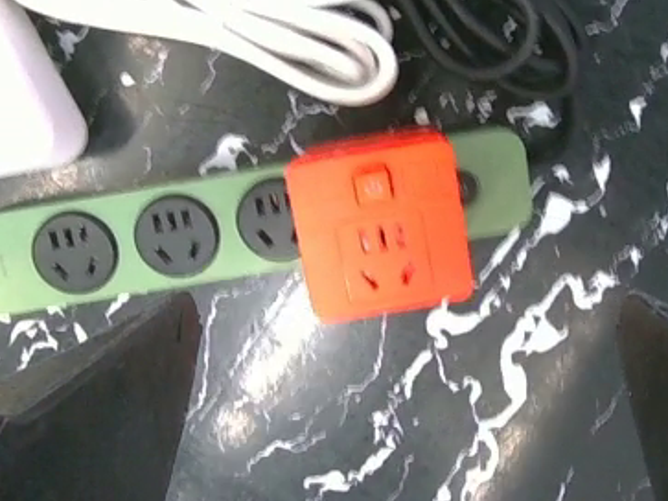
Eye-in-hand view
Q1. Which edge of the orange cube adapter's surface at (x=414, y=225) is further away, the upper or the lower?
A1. the lower edge

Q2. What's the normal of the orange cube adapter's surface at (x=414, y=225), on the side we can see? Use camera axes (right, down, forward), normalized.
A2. [-0.07, 0.22, -0.97]

